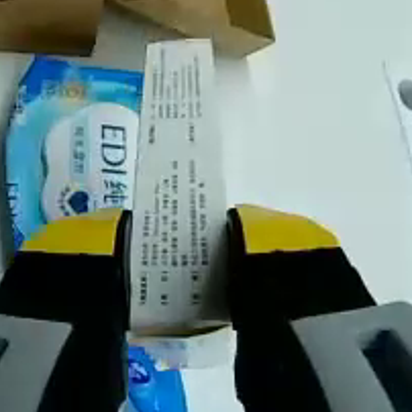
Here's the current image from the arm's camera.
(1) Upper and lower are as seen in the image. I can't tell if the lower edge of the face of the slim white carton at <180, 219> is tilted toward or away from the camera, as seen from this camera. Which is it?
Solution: toward the camera
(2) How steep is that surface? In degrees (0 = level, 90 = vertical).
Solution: 26°
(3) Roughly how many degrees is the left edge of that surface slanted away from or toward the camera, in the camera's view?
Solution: 0°
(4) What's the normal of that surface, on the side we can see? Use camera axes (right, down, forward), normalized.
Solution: (0.04, -0.53, -0.85)
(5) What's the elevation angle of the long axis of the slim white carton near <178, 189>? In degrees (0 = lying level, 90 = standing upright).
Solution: 21°
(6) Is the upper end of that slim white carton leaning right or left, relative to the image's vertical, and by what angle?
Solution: left by 1°
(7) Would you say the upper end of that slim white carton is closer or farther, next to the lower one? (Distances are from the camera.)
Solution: farther
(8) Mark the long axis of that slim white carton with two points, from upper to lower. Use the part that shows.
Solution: <176, 40> and <180, 336>
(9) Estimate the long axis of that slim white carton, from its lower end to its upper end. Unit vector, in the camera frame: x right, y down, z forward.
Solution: (-0.06, -0.85, 0.53)
